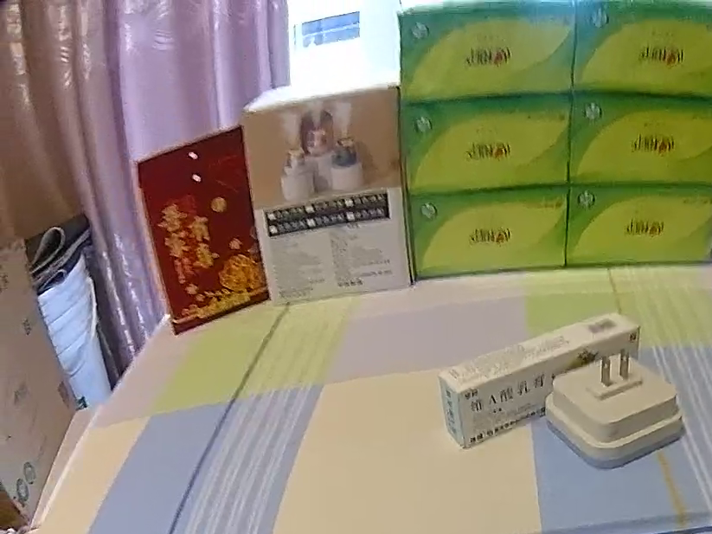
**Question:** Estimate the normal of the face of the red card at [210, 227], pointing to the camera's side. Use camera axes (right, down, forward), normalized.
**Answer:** (0.19, 0.36, -0.91)

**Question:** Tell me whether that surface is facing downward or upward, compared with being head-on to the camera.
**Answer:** Downward.

